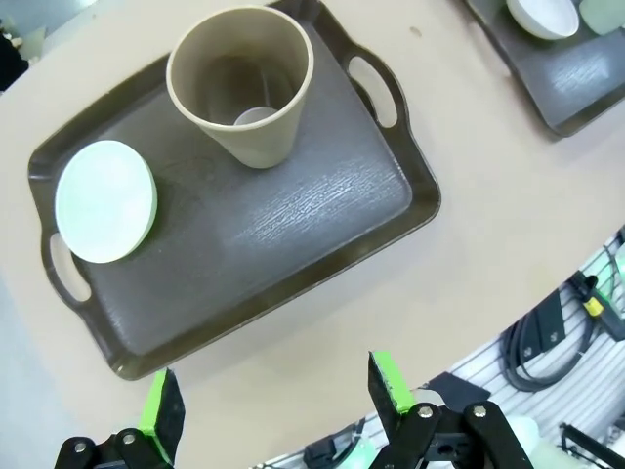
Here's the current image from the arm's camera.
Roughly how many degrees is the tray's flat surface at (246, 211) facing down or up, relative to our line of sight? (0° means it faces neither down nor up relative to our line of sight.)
up by 4 degrees
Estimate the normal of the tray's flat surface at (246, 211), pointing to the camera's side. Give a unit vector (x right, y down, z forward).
(0.04, -0.01, -1.00)
